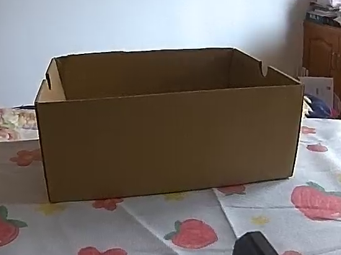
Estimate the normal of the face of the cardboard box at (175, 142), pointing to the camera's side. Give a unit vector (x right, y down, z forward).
(0.22, 0.40, -0.89)
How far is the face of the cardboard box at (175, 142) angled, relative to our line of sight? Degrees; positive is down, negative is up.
27
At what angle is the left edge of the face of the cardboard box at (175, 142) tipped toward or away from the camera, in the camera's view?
Toward the camera by 15°
